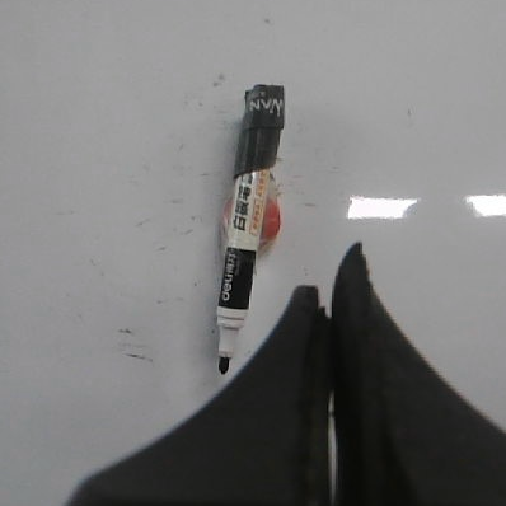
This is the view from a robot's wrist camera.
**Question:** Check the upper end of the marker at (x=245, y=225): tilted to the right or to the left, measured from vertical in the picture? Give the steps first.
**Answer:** Ends: upper (x=267, y=83); lower (x=222, y=373)
Result: Right.

